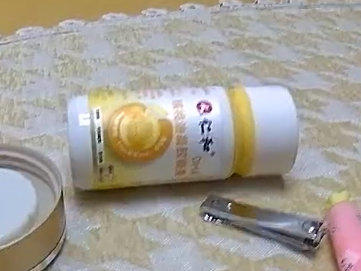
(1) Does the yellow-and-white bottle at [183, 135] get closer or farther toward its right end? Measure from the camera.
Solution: Farther
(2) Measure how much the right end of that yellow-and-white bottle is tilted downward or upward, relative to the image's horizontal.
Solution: Upward by 4 degrees
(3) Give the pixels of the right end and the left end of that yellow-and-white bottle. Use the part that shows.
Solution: [298, 130] and [68, 144]
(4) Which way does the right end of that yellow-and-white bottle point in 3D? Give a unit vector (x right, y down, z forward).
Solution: (0.98, -0.06, 0.18)
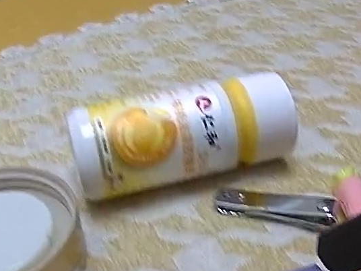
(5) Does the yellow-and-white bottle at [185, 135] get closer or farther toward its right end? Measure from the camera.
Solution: Farther
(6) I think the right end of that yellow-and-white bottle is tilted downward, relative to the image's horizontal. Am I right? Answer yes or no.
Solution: No
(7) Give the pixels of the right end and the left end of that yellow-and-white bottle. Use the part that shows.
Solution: [295, 109] and [75, 164]
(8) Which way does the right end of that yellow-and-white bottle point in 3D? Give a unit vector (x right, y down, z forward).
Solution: (0.94, -0.24, 0.24)
